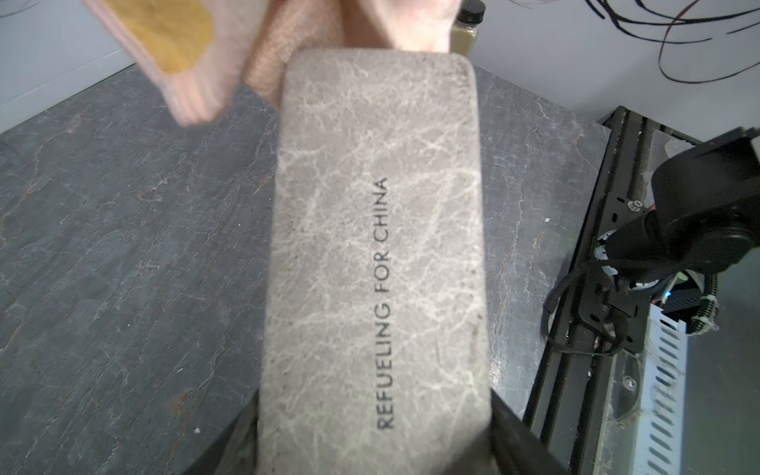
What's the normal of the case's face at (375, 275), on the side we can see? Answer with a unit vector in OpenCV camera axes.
(0.03, -0.20, -0.98)
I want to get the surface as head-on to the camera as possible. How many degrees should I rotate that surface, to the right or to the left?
Turn it left by 1 degree.
